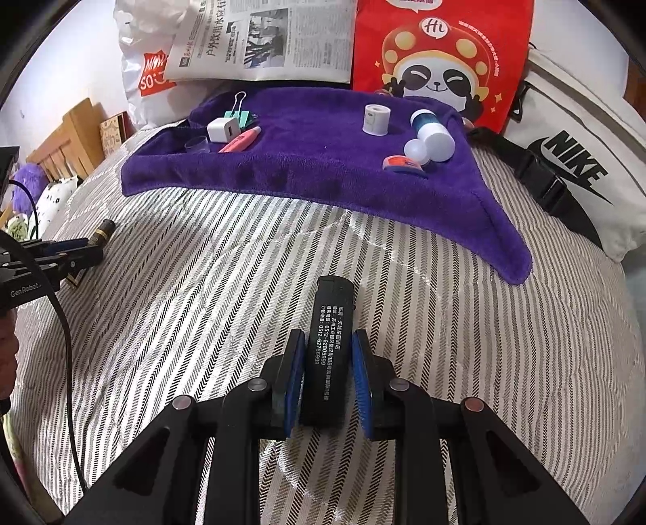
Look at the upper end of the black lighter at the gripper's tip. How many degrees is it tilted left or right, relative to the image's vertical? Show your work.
Ends: upper x=337, y=276; lower x=318, y=428
Result: right by 7°

